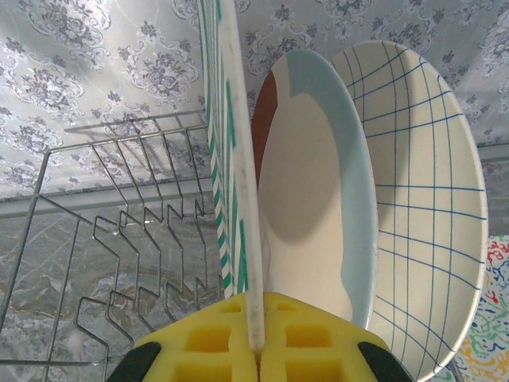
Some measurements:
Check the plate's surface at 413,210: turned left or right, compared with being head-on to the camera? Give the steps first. Normal (right, down, forward): [-0.97, 0.03, -0.22]
Result: Left
